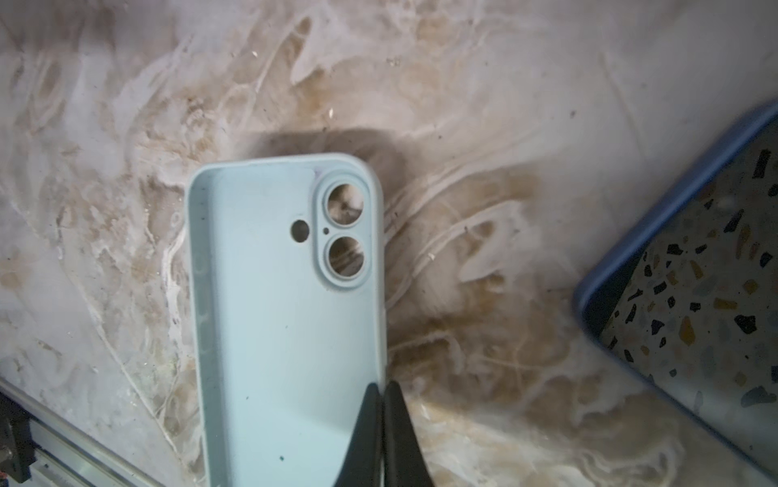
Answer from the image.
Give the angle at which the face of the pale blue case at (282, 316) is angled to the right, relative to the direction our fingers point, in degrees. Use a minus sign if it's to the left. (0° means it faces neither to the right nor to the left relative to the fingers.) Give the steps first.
Normal (right, down, forward): [-0.25, 0.11, -0.96]
Fingers: [-0.03, -0.46, 0.89]
Result: -17
